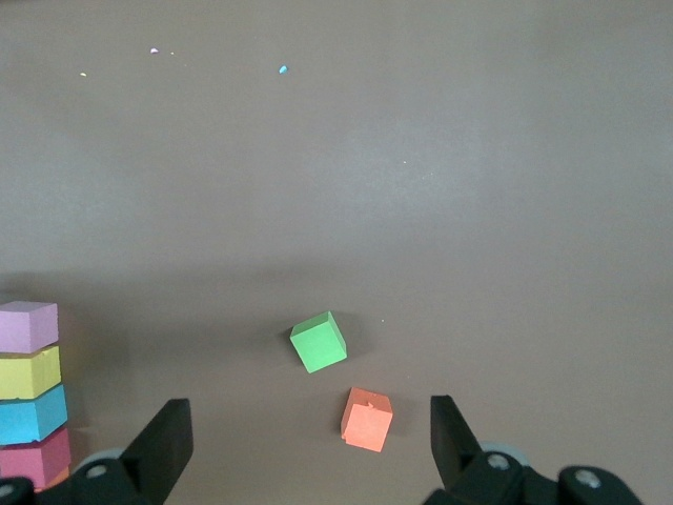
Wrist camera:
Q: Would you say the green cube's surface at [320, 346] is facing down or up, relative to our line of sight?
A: Down.
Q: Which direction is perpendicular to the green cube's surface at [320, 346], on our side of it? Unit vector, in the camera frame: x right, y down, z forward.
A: (0.00, 0.09, -1.00)
